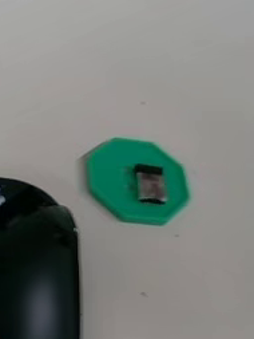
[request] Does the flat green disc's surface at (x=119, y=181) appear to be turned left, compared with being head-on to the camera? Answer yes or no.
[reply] no
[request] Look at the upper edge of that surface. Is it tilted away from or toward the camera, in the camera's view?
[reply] away
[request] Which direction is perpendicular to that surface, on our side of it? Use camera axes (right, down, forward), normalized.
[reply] [0.30, -0.64, -0.70]
